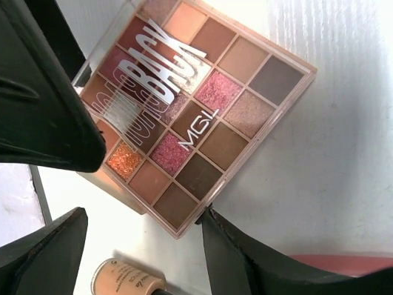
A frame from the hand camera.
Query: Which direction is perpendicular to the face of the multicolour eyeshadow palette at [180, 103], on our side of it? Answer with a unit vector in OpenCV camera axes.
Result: x=-0.23, y=-0.12, z=-0.97
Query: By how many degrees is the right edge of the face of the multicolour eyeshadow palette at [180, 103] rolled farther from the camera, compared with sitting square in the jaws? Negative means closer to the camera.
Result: -21
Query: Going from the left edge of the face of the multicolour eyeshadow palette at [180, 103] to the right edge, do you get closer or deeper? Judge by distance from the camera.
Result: closer
